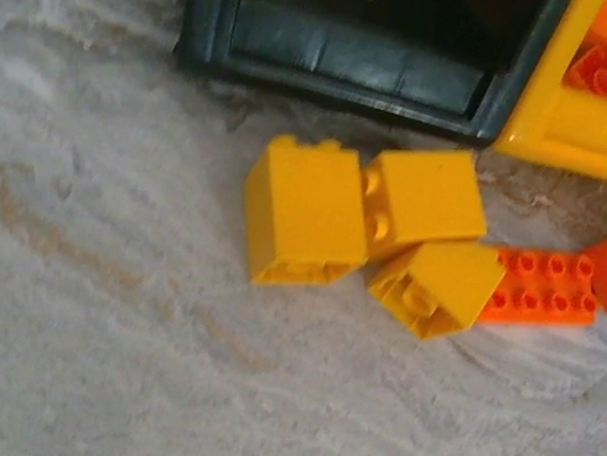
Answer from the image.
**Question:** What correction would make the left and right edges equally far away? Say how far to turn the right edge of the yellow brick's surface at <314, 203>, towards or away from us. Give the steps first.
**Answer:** Normal (right, down, forward): (0.31, -0.32, -0.89)
Result: Turn it towards us by 21°.

